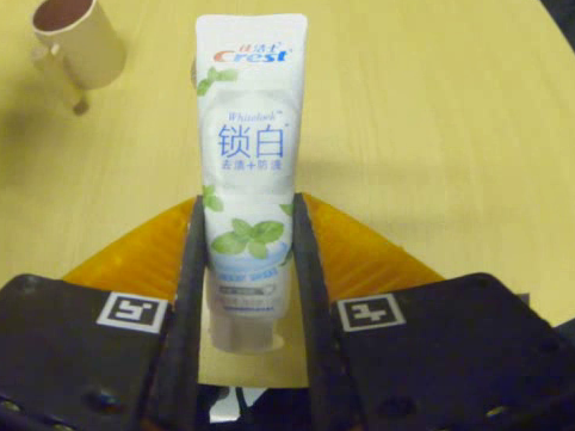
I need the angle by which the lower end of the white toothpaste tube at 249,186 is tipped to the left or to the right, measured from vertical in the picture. right by 1°
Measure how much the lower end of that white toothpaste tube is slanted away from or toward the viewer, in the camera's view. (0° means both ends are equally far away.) away by 28°
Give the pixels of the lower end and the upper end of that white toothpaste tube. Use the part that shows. 253,352 and 248,13
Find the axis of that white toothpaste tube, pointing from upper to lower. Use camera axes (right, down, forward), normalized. x=-0.01, y=0.90, z=0.45
